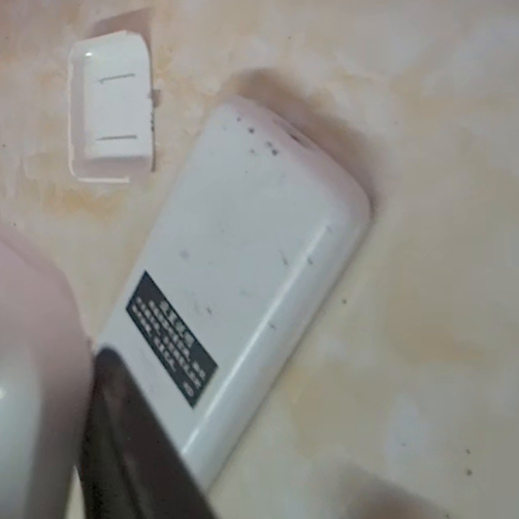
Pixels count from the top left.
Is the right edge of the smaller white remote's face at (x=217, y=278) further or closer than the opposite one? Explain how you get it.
Normal (right, down, forward): x=-0.62, y=0.05, z=-0.78
Result: closer
